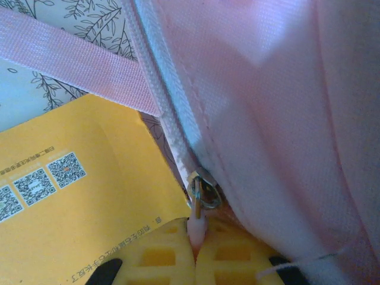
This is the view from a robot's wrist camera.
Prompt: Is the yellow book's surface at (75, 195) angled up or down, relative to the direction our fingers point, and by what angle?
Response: 28 deg up

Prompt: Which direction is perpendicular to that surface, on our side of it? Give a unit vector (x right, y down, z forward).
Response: [0.34, -0.06, -0.94]

